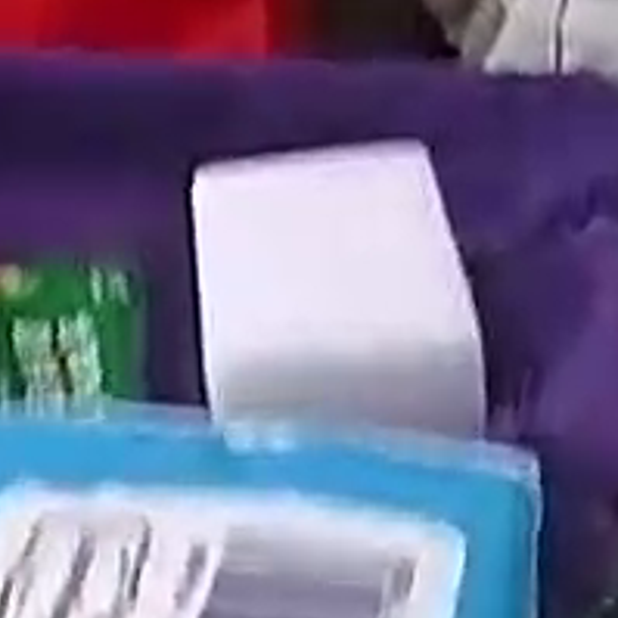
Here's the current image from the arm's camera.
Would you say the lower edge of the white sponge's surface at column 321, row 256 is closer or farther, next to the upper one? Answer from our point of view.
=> Closer.
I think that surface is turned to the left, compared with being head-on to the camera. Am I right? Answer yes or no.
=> Yes.
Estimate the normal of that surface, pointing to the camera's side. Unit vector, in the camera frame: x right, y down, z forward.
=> [-0.14, -0.85, -0.51]
